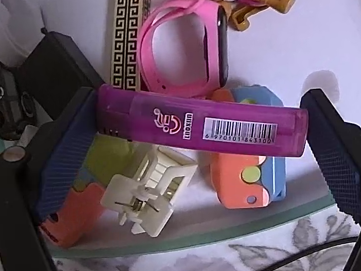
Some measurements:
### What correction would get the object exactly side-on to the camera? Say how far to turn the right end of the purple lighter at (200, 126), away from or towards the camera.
turn it 6 degrees away from the camera

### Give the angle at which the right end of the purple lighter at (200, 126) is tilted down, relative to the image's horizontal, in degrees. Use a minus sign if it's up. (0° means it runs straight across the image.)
7

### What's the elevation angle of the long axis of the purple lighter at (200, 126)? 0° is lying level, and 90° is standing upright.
3 degrees

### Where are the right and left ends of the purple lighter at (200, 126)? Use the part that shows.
(306, 133) and (94, 109)

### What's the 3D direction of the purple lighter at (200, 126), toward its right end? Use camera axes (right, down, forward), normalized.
x=0.98, y=0.13, z=-0.15

